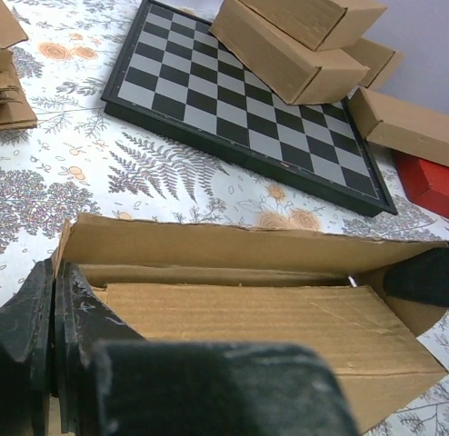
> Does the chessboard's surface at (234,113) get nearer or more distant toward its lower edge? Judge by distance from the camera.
Nearer
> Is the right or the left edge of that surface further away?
The right edge
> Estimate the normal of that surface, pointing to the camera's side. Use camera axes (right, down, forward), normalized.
[0.51, -0.62, -0.60]
